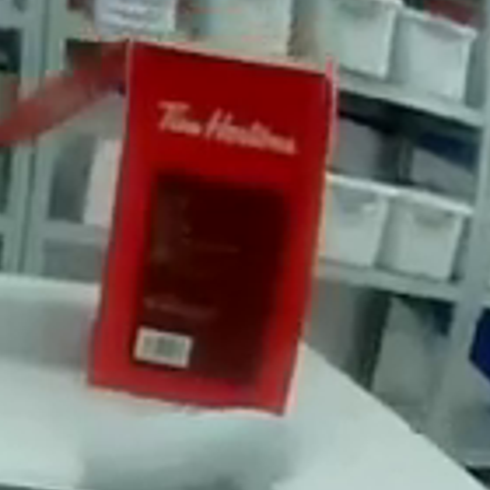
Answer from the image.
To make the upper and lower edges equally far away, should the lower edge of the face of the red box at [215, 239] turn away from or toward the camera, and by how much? Turn it toward the camera by 4°.
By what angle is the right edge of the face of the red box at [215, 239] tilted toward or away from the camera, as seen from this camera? Away from the camera by 4°.
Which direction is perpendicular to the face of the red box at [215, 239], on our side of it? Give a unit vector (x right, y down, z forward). (0.11, 0.08, -0.99)
